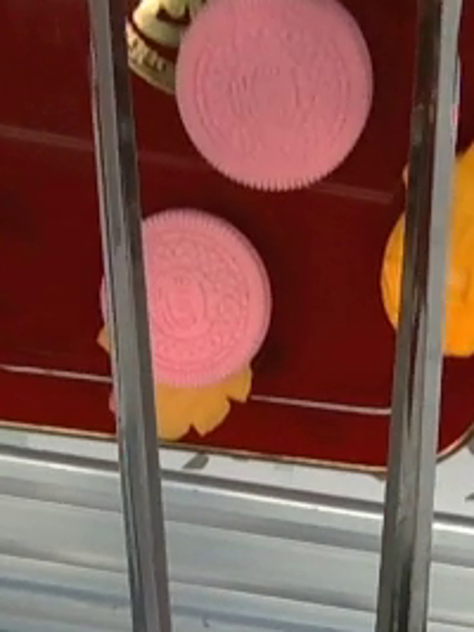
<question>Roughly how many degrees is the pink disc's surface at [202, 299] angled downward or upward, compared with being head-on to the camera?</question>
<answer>5° downward</answer>
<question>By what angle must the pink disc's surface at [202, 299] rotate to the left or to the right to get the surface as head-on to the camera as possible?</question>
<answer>Turn it 16° to the right</answer>
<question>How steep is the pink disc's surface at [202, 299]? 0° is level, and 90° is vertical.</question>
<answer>23°</answer>
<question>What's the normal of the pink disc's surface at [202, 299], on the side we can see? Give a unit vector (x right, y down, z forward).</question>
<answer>x=-0.23, y=0.10, z=-0.97</answer>
